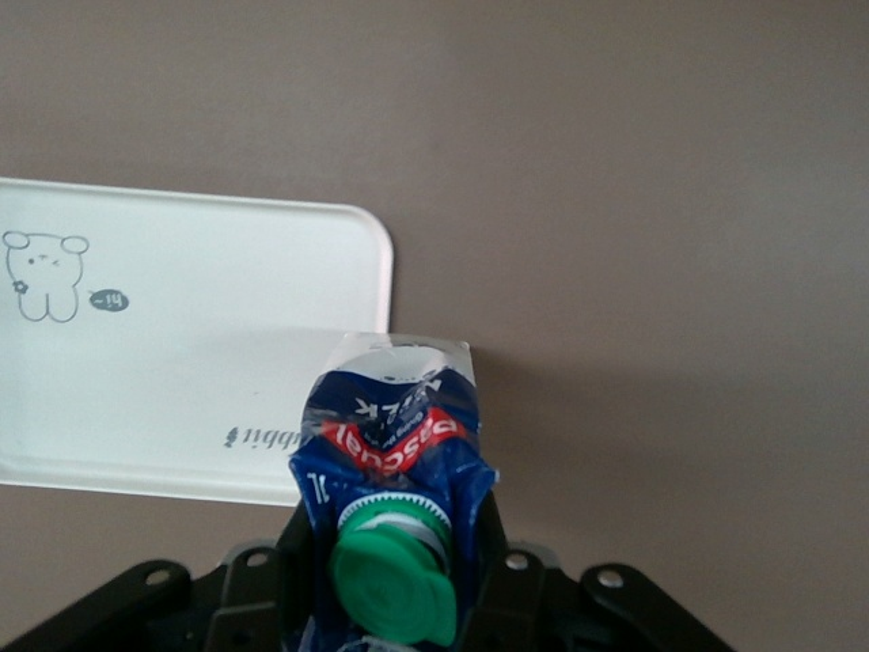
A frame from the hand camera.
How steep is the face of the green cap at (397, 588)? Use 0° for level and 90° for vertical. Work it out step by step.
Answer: Normal (right, down, forward): [-0.23, 0.19, -0.95]
Up: [0.01, 0.14, -0.99]
Result: 14 degrees
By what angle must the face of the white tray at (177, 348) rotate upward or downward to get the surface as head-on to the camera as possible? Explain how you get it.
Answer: Normal (right, down, forward): [0.00, 0.15, -0.99]
Result: turn it 12 degrees up
